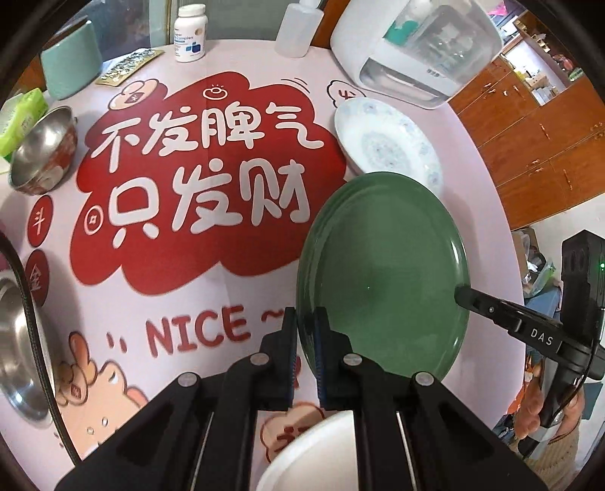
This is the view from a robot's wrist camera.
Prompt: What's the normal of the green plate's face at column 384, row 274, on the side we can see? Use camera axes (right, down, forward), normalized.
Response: (0.34, -0.10, -0.93)

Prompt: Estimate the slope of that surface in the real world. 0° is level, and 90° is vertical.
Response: 10 degrees

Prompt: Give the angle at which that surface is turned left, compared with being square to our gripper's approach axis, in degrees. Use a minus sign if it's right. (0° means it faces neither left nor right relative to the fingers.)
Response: -20

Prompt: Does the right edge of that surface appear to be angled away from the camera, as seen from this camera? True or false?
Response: true

